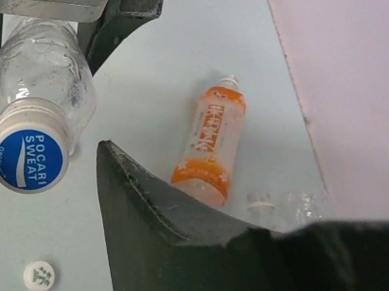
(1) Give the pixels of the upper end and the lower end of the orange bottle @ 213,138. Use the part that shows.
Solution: 231,76 and 196,200
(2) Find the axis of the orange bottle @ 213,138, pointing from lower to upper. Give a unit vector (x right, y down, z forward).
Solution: [0.23, -0.75, 0.62]
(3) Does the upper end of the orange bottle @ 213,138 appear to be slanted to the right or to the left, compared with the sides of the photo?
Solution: To the right
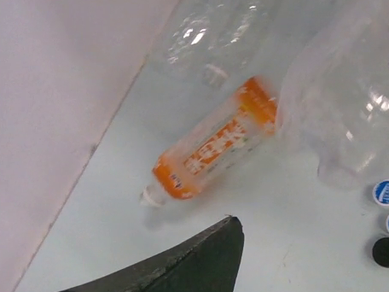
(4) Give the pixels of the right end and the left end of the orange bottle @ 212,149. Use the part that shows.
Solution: 274,96 and 145,206
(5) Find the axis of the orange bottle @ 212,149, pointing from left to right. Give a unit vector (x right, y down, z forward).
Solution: [0.67, -0.62, -0.40]
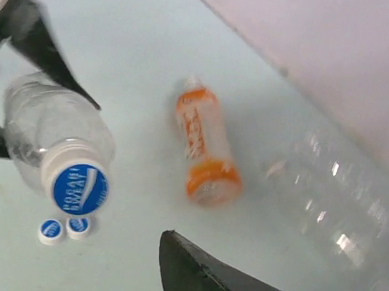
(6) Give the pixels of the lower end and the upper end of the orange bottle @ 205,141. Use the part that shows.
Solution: 219,205 and 191,77
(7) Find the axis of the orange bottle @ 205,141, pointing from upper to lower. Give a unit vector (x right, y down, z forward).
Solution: [0.16, 0.76, -0.63]
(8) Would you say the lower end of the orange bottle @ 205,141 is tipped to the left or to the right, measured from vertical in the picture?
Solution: To the right
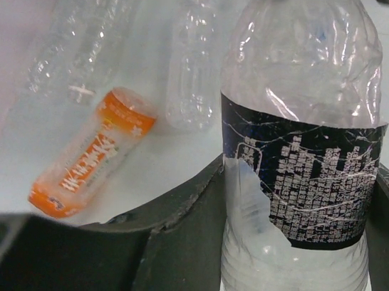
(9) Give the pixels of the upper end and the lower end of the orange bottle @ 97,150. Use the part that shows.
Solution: 139,95 and 46,214
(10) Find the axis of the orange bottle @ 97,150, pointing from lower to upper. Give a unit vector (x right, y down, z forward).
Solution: [0.58, -0.77, -0.28]
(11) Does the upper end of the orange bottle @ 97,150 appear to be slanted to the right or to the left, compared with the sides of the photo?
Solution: To the right
